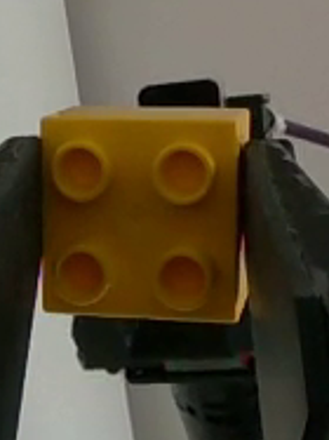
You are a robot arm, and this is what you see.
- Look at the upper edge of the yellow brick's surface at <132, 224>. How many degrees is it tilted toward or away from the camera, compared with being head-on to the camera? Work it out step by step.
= Normal (right, down, forward): x=-0.13, y=0.09, z=-0.99
Result: 5° toward.
